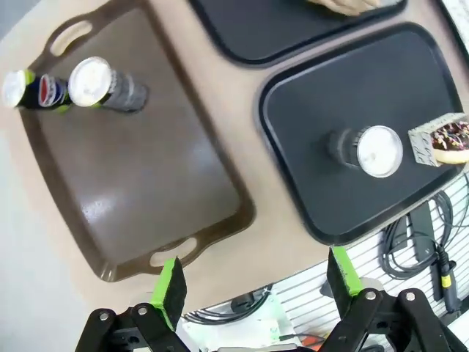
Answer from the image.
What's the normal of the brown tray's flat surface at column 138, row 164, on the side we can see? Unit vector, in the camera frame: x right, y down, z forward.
(-0.03, 0.17, -0.99)
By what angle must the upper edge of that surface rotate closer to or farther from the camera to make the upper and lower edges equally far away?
turn it 8° farther from the camera
